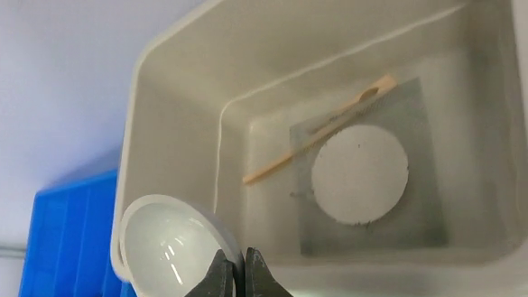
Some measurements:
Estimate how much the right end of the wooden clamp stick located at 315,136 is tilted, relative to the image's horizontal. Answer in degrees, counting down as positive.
-36
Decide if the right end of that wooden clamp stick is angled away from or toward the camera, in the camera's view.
Toward.
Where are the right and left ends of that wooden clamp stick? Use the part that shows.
394,78 and 246,187
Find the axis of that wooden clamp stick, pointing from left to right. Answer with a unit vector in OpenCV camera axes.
x=0.73, y=-0.57, z=-0.37
